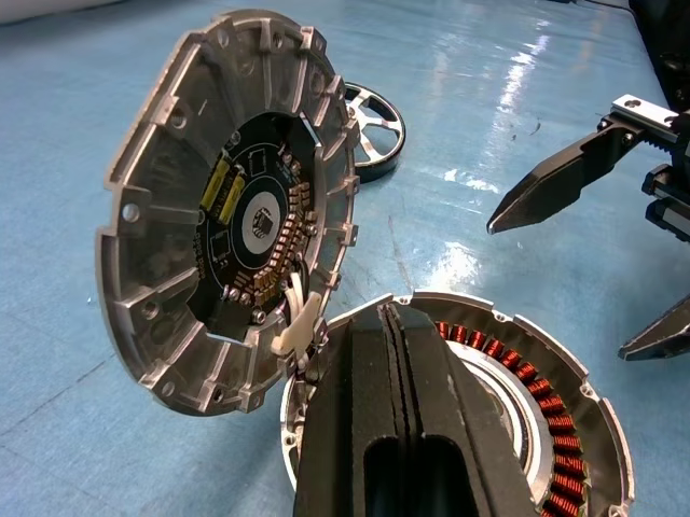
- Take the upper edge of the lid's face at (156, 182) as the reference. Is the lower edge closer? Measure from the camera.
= nope
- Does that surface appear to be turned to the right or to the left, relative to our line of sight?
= right
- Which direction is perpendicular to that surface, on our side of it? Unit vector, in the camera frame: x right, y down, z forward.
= x=0.92, y=0.24, z=-0.30
